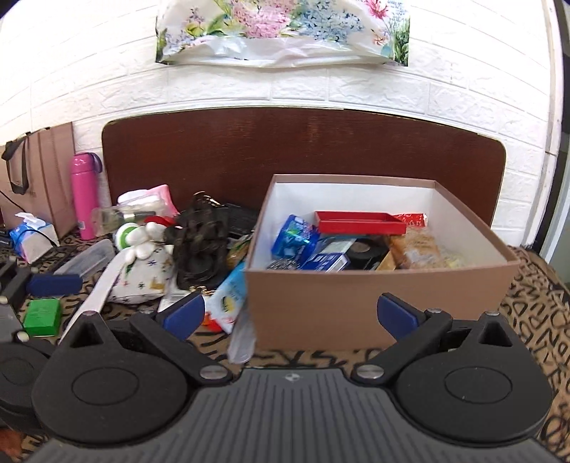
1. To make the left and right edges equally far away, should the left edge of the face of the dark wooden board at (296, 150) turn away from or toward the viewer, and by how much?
turn it toward the viewer by 3°
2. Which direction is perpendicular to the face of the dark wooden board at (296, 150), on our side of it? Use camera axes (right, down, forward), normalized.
x=-0.09, y=0.41, z=-0.91
